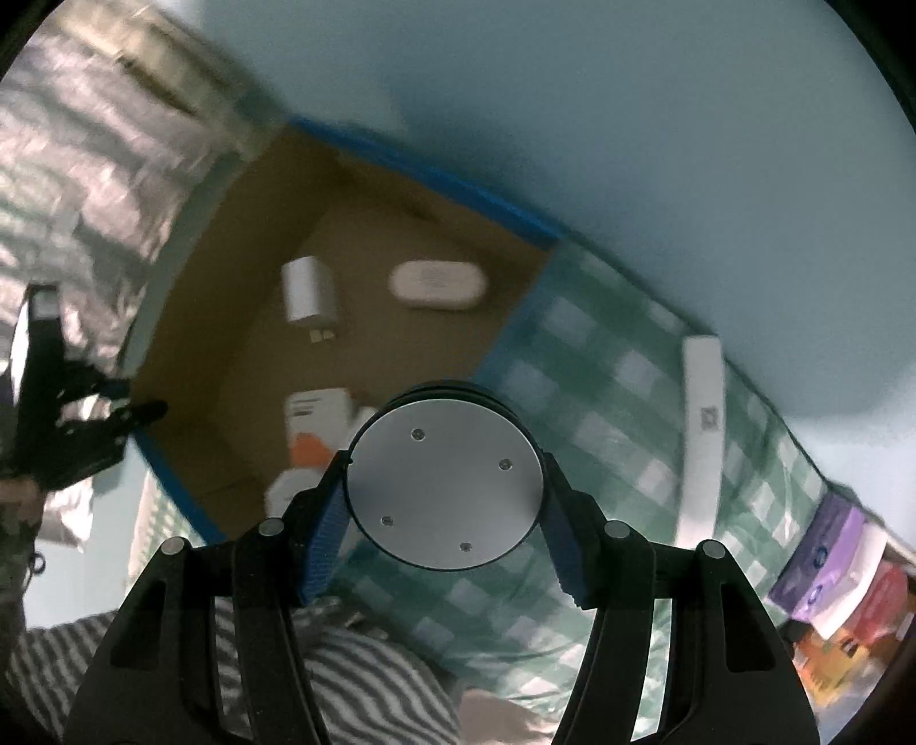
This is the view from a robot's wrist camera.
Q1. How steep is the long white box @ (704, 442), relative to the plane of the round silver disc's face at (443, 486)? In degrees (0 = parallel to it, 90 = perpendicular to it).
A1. 6 deg

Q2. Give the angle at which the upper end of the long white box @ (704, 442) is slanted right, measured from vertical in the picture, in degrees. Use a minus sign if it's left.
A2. 3

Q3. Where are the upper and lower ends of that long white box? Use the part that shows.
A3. (701, 335) and (691, 549)

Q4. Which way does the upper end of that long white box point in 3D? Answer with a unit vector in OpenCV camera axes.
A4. x=-0.03, y=-1.00, z=0.05

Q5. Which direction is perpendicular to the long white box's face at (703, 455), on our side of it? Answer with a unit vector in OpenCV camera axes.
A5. x=-0.13, y=-0.04, z=-0.99

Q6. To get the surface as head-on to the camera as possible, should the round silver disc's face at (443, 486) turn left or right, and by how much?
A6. Turn it 5 deg right

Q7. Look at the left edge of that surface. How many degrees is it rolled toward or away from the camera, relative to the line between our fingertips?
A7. 5 deg away

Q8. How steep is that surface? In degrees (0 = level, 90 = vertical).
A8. 8 deg

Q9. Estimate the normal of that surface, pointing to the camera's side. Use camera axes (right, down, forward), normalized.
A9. x=-0.05, y=0.06, z=-1.00

